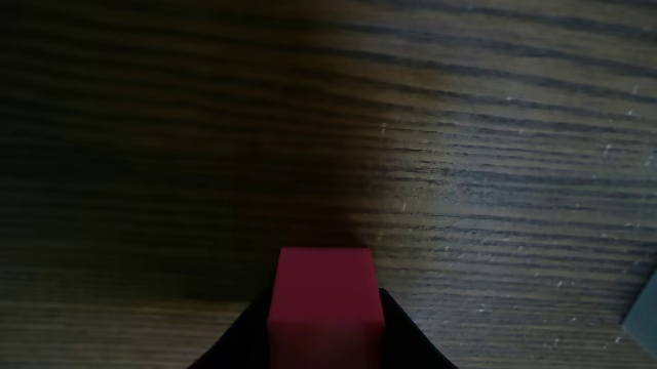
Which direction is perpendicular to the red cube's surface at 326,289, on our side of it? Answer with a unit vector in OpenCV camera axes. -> [0.04, -0.90, -0.43]
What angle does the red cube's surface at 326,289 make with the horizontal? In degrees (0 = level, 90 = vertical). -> 88 degrees.
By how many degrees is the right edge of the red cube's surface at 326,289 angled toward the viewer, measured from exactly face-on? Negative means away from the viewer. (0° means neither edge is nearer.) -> -3
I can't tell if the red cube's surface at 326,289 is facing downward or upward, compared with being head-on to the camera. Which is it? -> Upward.
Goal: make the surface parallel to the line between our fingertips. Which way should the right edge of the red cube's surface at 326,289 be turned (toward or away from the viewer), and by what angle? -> Turn it 3 degrees toward the viewer.
